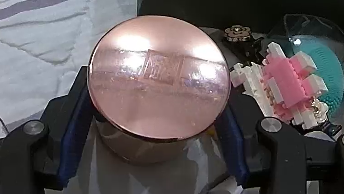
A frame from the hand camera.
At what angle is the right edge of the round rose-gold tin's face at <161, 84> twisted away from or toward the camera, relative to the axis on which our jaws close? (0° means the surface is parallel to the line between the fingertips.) 4° away
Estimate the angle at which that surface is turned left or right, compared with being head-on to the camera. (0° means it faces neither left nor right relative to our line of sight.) 8° right
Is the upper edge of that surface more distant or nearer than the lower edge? more distant
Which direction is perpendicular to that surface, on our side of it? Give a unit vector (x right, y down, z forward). [0.16, -0.29, -0.94]
